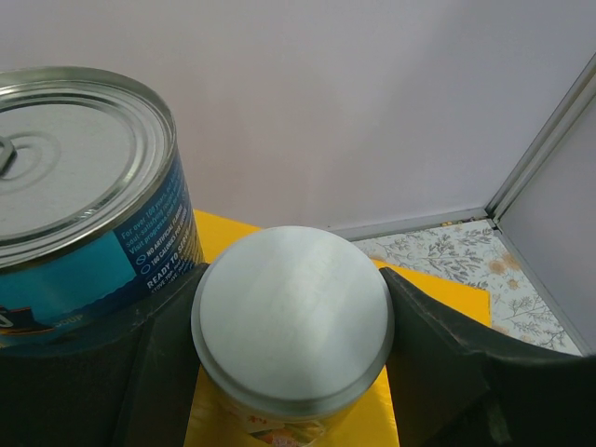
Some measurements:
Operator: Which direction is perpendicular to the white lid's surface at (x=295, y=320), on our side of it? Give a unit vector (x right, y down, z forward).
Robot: (0.04, -0.63, -0.77)
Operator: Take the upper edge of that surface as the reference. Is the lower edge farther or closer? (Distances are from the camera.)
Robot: Closer
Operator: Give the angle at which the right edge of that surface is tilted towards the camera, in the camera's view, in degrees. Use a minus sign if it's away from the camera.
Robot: -2
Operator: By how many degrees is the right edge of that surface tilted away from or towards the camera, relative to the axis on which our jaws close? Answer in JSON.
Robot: {"direction": "away", "degrees": 2}
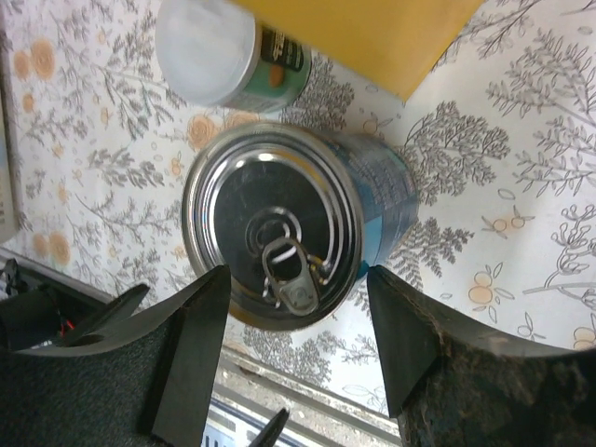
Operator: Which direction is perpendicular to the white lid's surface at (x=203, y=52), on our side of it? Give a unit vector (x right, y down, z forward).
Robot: (-0.47, 0.22, -0.86)
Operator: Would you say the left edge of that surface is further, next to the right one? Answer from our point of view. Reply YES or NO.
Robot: YES
